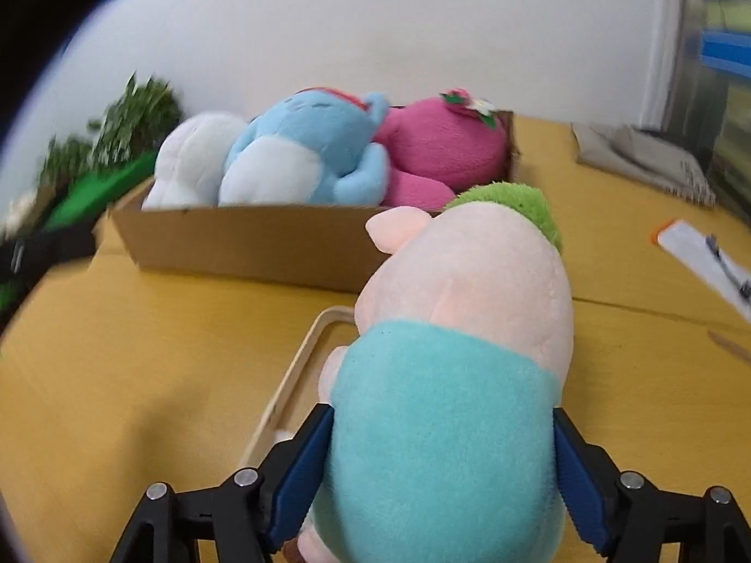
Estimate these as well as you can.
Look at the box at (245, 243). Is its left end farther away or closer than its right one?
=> farther away
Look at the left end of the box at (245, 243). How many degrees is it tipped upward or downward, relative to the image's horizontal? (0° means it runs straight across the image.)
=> up by 3 deg
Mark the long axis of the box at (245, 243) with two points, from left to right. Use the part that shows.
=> (108, 240) and (387, 255)
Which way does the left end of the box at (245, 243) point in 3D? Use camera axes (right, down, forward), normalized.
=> (-0.95, -0.13, 0.28)
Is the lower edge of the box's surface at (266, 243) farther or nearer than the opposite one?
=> farther
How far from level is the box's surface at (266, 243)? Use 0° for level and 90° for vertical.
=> 86 deg
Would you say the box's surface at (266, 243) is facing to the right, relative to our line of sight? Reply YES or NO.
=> NO
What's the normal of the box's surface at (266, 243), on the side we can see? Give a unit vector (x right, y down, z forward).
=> (-0.28, 0.68, -0.68)
